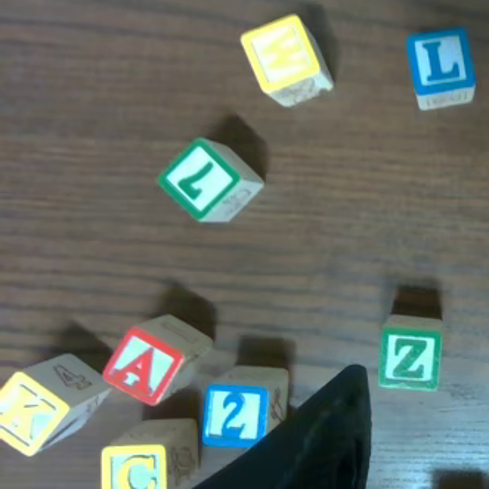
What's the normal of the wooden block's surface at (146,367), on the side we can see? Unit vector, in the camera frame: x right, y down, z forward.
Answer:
(-0.38, 0.05, -0.92)
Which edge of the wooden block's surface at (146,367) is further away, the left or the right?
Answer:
left
